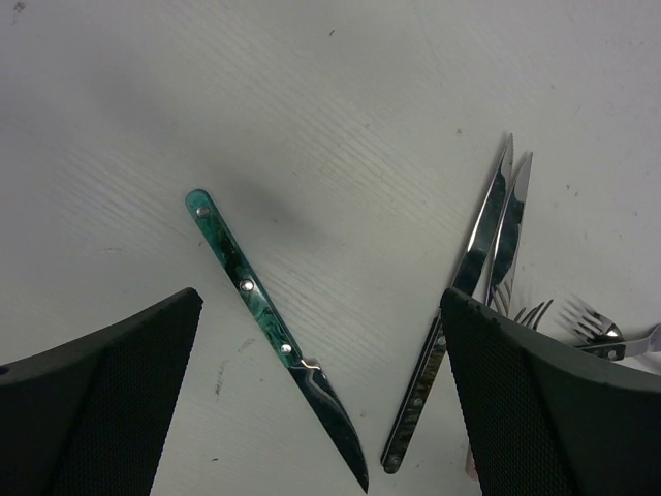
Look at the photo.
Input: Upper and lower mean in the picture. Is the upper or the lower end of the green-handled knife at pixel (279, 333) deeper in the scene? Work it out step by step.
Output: Ends: lower (375, 484); upper (190, 192)
Axis, upper to lower (right, down, forward): [0.44, 0.84, 0.32]
Result: lower
